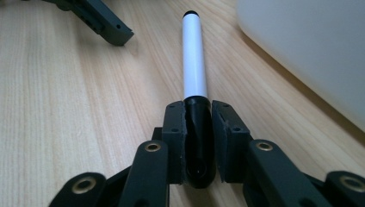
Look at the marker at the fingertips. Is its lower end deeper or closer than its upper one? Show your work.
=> Ends: lower (202, 187); upper (190, 10)
Axis, upper to lower (right, down, forward): (0.02, 0.85, -0.53)
Result: Closer
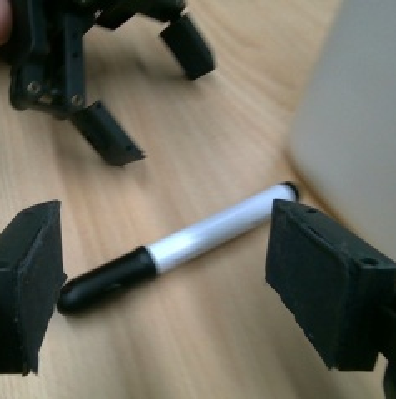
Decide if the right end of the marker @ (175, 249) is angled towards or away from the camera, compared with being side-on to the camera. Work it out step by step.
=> Ends: right (297, 191); left (56, 304)
Axis, left to right (right, down, forward): (0.82, -0.36, 0.44)
Result: Away from the camera
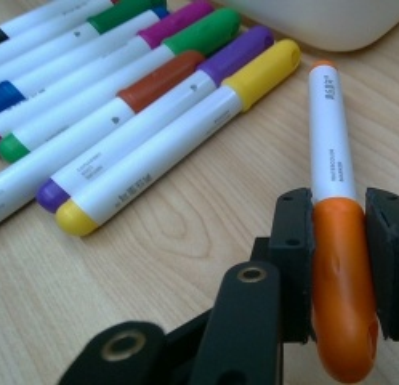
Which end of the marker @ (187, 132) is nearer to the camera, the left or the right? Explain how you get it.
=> Ends: right (298, 47); left (61, 228)
Axis, left to right (right, down, forward): (0.73, -0.66, 0.16)
Result: The left end
